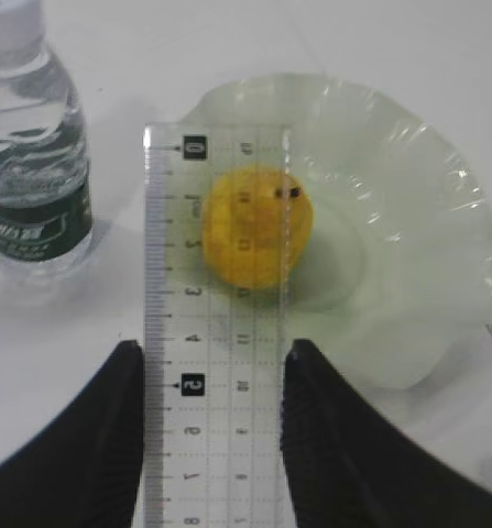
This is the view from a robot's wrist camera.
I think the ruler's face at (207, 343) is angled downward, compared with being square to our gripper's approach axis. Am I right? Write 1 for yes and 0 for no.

0

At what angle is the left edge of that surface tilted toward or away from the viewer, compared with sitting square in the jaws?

toward by 4 degrees

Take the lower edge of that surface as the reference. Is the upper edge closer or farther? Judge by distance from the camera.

closer

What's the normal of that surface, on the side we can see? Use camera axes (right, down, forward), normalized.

x=0.15, y=0.07, z=-0.99

